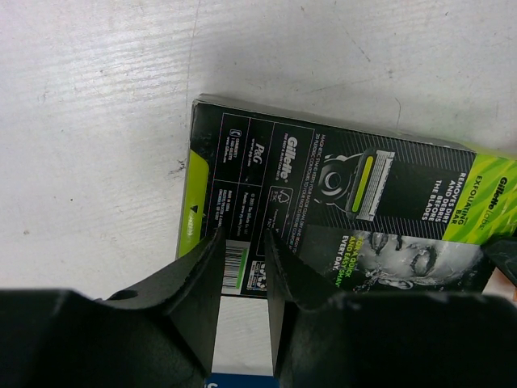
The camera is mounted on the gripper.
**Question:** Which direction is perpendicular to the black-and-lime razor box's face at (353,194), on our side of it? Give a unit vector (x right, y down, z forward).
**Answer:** [0.12, 0.33, -0.94]

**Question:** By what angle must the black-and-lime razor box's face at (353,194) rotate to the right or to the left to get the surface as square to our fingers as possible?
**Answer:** Turn it to the left by 9°.

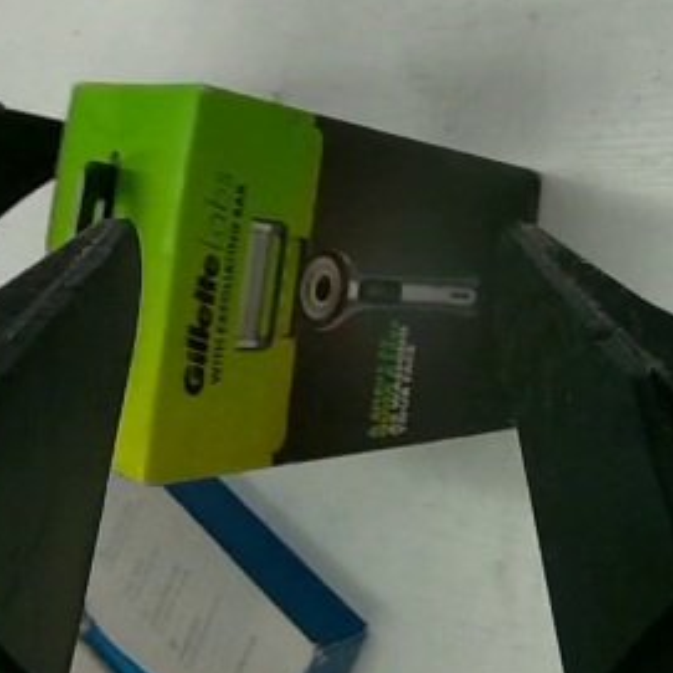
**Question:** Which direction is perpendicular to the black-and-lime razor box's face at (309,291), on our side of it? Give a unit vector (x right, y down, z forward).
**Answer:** [0.77, 0.16, -0.62]

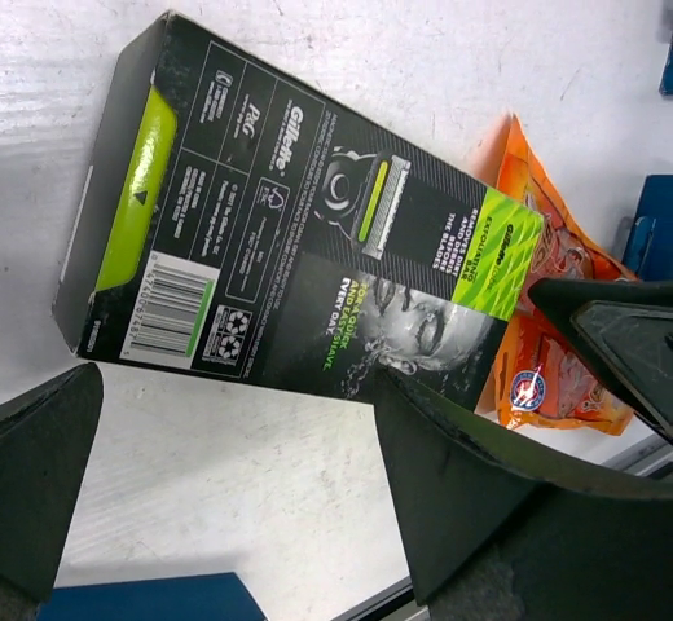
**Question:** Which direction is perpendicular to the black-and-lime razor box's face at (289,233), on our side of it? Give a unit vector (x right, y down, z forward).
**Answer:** [0.60, 0.23, -0.77]

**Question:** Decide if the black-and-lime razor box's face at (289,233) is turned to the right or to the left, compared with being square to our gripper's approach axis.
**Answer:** To the right.

